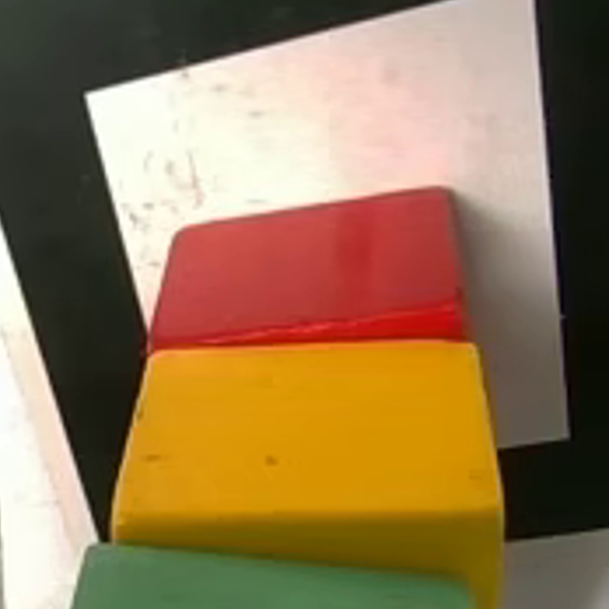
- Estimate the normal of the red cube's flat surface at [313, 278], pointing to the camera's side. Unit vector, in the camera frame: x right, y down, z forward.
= [-0.12, -0.89, -0.44]
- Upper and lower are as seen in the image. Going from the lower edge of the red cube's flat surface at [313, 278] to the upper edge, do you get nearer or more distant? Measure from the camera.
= More distant.
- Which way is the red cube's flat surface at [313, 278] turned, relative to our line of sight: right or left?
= Left.
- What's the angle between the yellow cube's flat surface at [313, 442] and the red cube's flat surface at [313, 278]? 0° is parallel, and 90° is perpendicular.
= 4°.
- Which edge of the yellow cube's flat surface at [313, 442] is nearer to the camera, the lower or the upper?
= Lower.
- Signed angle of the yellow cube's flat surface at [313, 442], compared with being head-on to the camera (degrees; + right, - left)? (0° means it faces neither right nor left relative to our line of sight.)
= -4
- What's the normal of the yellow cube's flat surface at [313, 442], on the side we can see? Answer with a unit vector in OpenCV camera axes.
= [-0.05, -0.90, -0.43]
